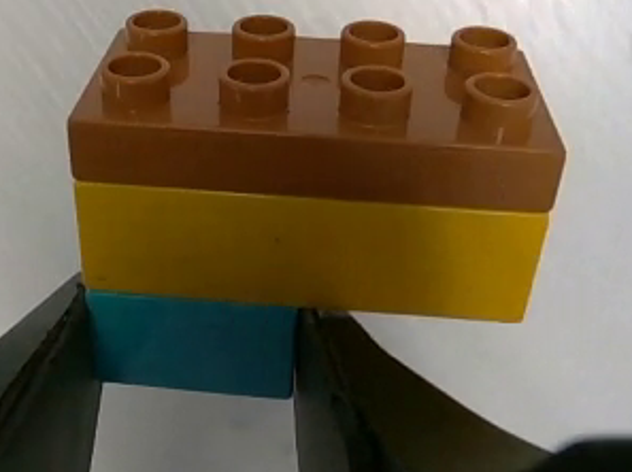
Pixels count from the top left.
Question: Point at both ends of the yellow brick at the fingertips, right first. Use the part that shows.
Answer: (544,274) and (70,234)

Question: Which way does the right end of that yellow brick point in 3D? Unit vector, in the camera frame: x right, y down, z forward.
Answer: x=1.00, y=0.08, z=0.04

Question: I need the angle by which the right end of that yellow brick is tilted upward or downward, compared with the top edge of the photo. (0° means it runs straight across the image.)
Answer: Down by 5 deg.

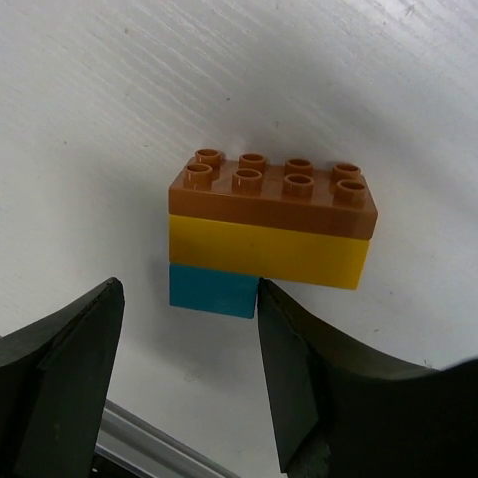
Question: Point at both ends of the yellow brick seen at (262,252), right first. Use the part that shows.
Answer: (365,267) and (166,238)

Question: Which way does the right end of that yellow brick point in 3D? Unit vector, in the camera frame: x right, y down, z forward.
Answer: x=0.99, y=0.14, z=-0.07

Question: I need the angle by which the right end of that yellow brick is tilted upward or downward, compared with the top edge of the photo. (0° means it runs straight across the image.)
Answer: Down by 8 deg.

